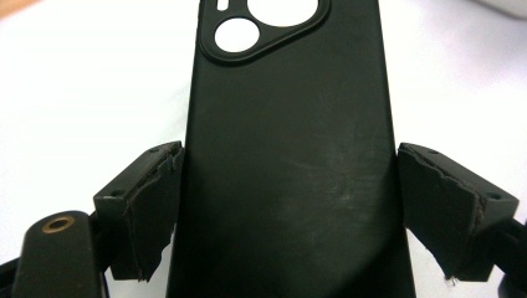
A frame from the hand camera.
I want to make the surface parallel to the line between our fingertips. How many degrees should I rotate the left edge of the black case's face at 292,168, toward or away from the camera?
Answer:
turn it 1 degree away from the camera
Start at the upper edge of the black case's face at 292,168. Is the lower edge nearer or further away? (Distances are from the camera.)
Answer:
nearer
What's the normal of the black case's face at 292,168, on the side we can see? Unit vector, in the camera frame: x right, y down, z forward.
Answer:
x=0.02, y=-0.29, z=-0.96
